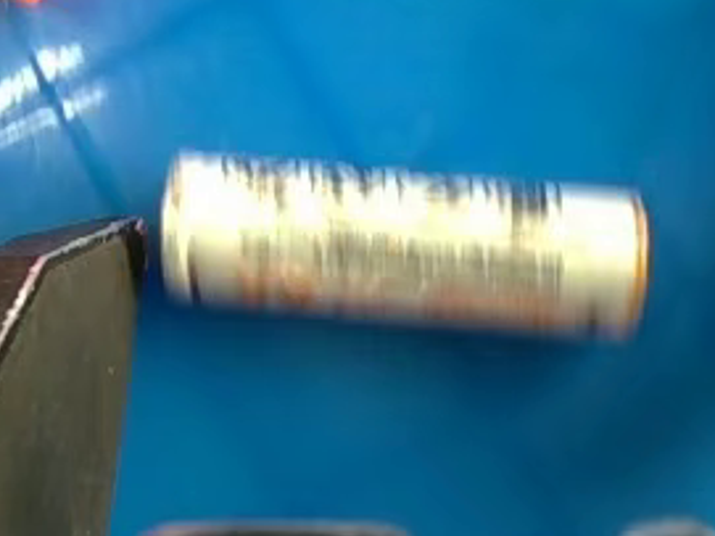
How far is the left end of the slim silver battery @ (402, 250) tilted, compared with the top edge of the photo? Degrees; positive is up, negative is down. 6
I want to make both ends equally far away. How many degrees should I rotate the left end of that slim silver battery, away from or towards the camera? turn it 3 deg towards the camera
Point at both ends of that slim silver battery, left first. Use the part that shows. (158, 225) and (649, 275)
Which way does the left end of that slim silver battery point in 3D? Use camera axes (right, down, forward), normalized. [-0.99, -0.10, 0.10]
